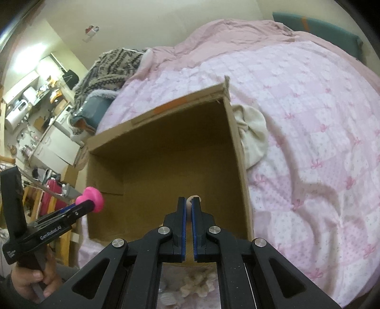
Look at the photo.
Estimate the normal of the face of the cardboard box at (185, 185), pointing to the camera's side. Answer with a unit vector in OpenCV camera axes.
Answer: x=-0.42, y=-0.29, z=-0.86
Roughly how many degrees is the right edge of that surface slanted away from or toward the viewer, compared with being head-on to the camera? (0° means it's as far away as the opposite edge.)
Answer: 26° toward.
